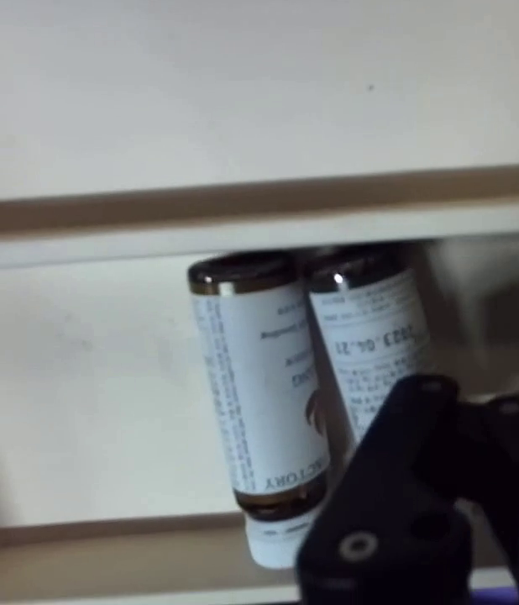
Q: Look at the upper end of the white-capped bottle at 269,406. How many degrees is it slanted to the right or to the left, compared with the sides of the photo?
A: left by 9 degrees
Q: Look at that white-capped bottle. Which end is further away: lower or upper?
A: lower
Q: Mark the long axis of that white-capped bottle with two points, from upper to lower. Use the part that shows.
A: 244,253 and 295,565
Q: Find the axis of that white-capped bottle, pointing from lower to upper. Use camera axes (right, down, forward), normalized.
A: [-0.14, -0.96, -0.23]
